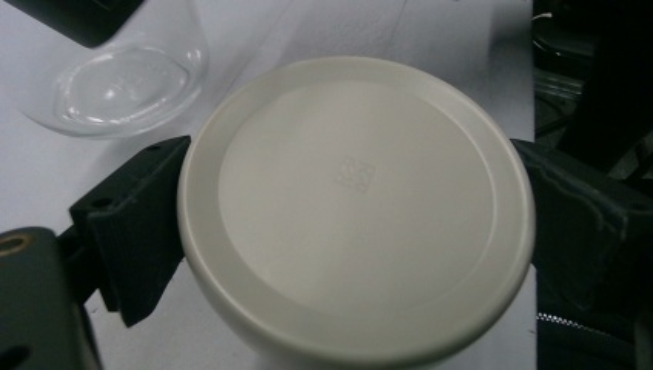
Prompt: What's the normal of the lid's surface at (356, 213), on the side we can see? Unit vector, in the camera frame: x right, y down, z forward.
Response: [0.01, -0.46, -0.89]

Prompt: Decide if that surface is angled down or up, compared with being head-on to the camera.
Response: Up.

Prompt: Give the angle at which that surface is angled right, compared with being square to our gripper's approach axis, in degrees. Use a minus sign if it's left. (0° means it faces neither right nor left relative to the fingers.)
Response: 1

